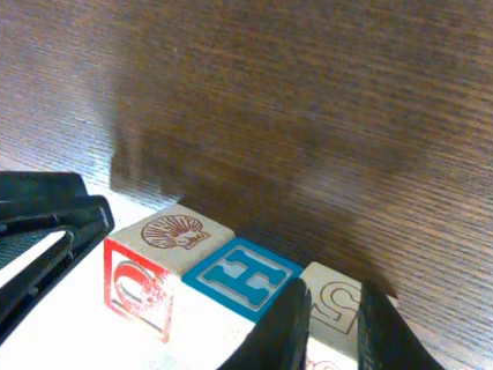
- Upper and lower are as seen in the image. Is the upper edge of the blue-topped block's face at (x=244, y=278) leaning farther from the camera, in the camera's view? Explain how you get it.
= Normal (right, down, forward): [0.11, -0.86, -0.49]
Result: yes
